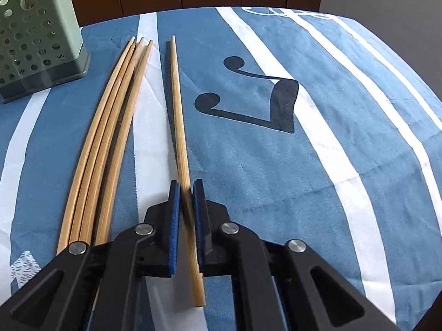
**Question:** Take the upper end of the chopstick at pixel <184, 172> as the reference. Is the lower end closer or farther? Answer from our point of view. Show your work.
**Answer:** Ends: lower <198, 306>; upper <171, 36>
Axis, upper to lower (right, down, forward): (0.18, 0.86, -0.47)
Result: Closer

